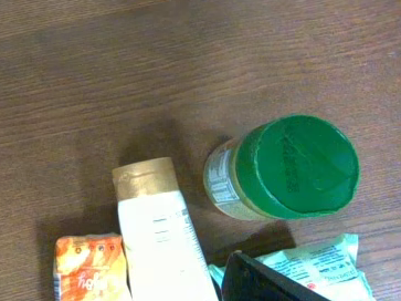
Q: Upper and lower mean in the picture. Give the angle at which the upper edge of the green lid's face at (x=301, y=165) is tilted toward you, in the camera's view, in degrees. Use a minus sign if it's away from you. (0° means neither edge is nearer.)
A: -12
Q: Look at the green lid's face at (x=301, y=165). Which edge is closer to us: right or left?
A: the left edge
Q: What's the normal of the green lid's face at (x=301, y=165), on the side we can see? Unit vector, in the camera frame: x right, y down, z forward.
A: x=0.37, y=-0.21, z=-0.91
